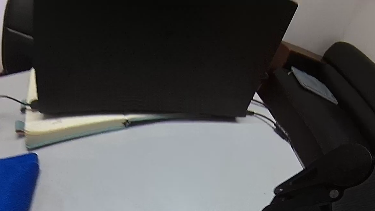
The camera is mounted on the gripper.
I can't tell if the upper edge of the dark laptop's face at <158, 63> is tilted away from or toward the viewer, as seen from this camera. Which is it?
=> Toward the viewer
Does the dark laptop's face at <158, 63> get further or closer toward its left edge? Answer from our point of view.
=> Closer
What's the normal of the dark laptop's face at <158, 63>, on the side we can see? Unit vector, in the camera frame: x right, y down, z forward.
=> x=0.27, y=0.59, z=-0.77
